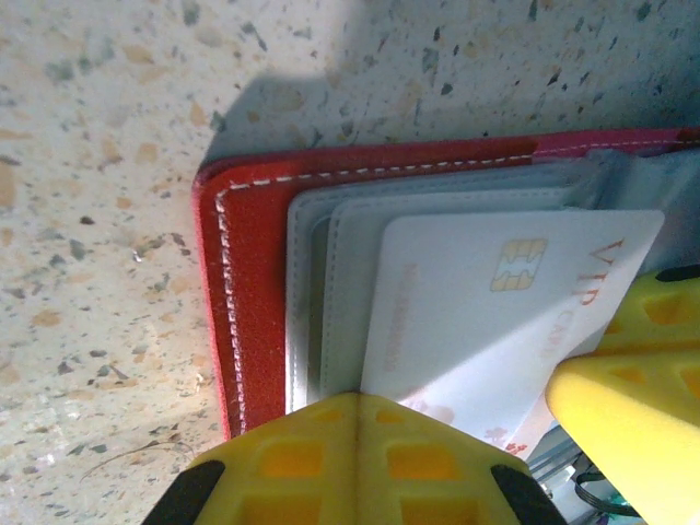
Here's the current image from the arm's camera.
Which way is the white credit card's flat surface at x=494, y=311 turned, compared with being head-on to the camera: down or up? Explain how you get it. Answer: Normal (right, down, forward): [0.25, 0.56, -0.79]
Result: down
